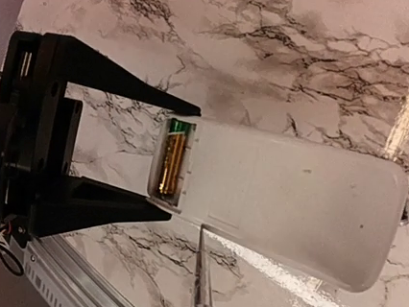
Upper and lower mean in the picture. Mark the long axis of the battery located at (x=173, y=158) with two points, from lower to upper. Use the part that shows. (x=165, y=196) and (x=180, y=120)
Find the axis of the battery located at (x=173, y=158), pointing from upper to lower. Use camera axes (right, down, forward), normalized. (-0.20, 0.98, 0.03)
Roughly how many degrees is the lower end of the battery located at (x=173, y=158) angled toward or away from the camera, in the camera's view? away from the camera by 4°
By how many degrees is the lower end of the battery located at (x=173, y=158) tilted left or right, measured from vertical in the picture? left by 11°
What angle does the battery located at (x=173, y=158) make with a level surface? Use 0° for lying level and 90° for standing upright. 2°
